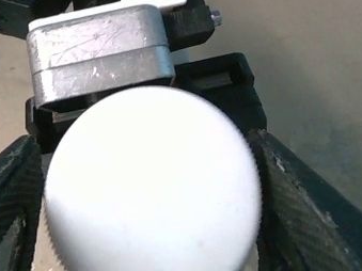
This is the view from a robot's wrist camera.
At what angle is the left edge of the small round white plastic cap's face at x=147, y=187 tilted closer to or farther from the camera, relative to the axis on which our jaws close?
1 deg farther

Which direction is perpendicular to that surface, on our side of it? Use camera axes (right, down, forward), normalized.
(0.05, -0.22, -0.97)

